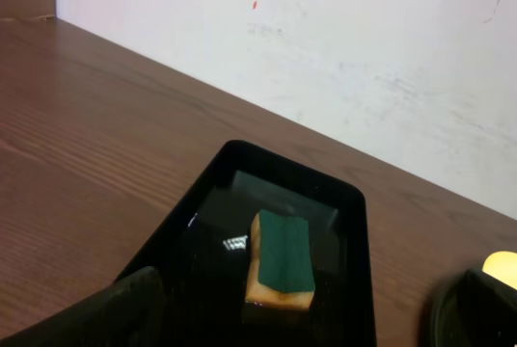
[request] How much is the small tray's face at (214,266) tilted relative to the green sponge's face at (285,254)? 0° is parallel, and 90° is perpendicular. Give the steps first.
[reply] Normal (right, down, forward): (0.28, -0.78, -0.56)
Other normal: (0.28, -0.78, -0.56)
Result: 0 degrees.
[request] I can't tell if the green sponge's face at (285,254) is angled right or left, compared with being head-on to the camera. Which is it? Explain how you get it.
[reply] Normal (right, down, forward): (0.28, -0.78, -0.56)
Result: Right.
